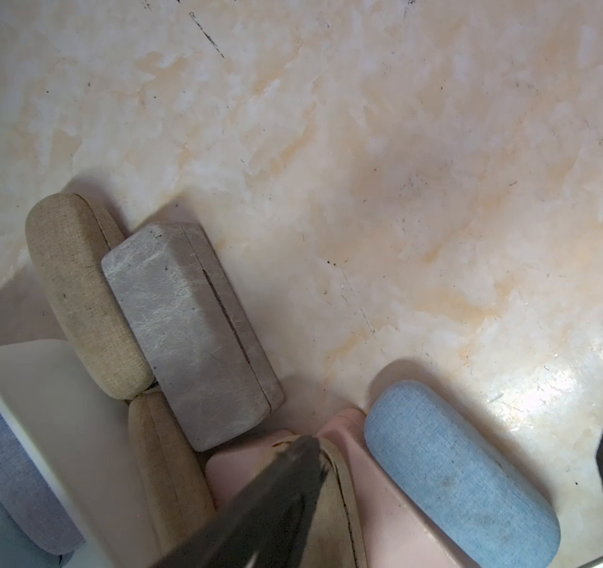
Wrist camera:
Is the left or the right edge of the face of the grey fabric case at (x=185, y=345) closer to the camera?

Right

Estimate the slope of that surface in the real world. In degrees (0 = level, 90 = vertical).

1 degree

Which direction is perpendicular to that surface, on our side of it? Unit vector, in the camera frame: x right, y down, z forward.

(-0.57, 0.12, -0.81)

